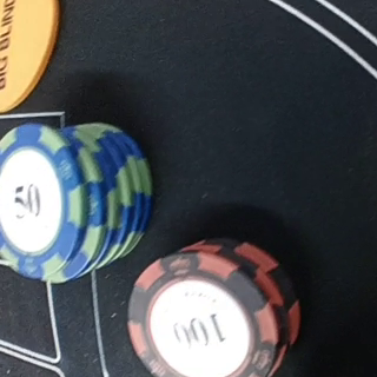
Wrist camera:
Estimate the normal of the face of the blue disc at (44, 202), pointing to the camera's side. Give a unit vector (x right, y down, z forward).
[-0.42, 0.05, -0.91]
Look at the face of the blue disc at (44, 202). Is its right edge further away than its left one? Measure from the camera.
Nope
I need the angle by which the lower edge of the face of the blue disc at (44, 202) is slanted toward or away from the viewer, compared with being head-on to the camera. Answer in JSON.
{"direction": "away", "degrees": 7}
